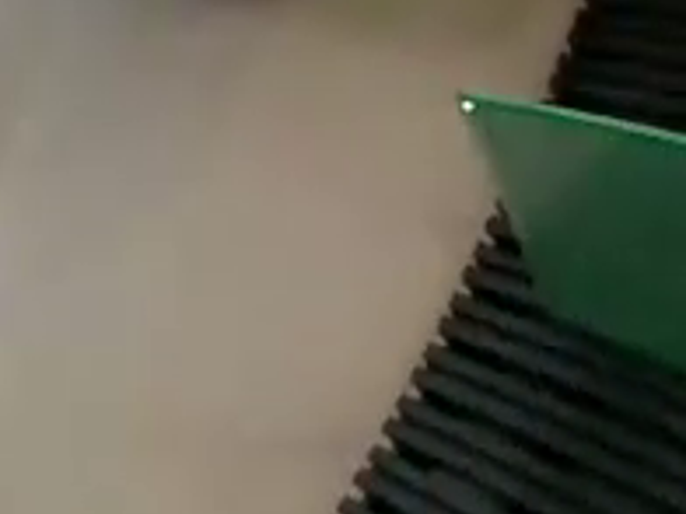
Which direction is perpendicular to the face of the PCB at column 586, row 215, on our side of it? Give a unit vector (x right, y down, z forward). x=-0.59, y=0.73, z=-0.36
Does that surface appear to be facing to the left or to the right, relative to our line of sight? To the left.
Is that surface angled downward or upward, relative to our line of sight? Downward.
